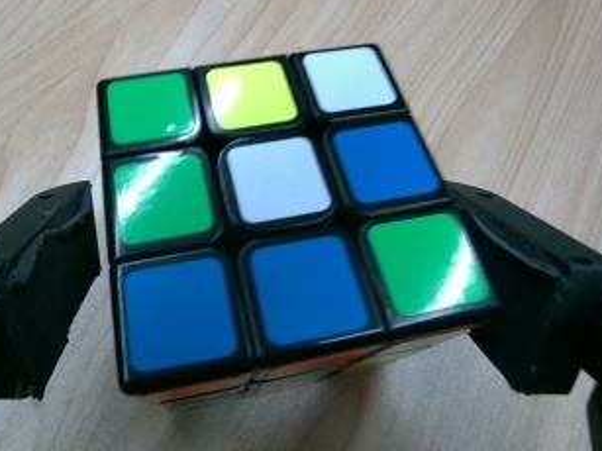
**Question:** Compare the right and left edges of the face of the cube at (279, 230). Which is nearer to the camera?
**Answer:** the left edge

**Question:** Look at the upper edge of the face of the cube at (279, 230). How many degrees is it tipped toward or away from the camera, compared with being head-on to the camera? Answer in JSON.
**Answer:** {"direction": "away", "degrees": 24}

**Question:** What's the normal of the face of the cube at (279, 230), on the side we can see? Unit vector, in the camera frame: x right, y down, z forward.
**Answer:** x=0.17, y=-0.42, z=-0.89

